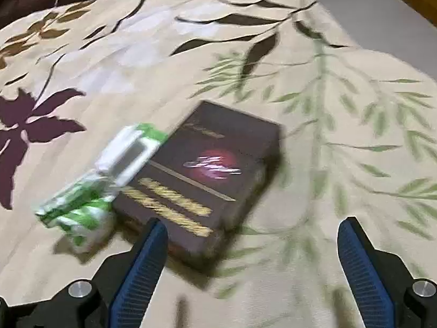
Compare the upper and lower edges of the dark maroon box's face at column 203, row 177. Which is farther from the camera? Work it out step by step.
Normal (right, down, forward): [-0.11, -0.63, -0.77]
Result: Upper
